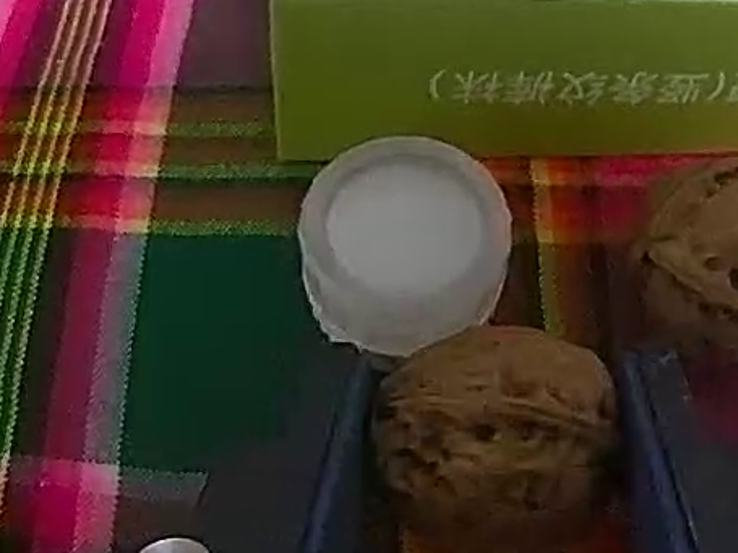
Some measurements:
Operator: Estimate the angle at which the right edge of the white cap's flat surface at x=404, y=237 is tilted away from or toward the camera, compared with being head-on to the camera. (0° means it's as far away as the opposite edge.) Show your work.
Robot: Normal (right, down, forward): (0.05, -0.40, -0.92)
Result: 5 deg away from the camera
